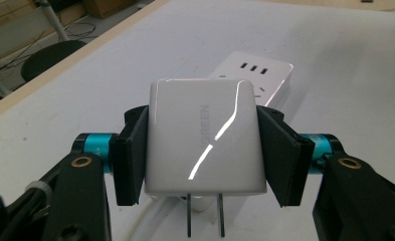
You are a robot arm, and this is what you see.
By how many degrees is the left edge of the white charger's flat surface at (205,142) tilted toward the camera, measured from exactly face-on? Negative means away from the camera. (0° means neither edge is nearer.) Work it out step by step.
Normal (right, down, forward): x=0.07, y=-0.35, z=-0.93
Result: 6
